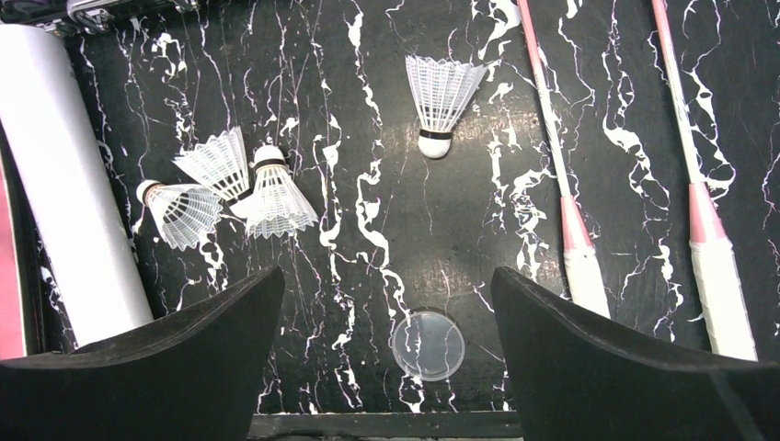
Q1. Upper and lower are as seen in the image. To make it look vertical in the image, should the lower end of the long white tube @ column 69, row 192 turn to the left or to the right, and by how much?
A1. Turn it to the left by 17°.

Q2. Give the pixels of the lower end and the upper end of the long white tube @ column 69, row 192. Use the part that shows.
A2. column 111, row 336 and column 19, row 25

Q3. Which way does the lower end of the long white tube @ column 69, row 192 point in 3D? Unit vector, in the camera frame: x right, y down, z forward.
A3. x=0.24, y=0.97, z=0.05

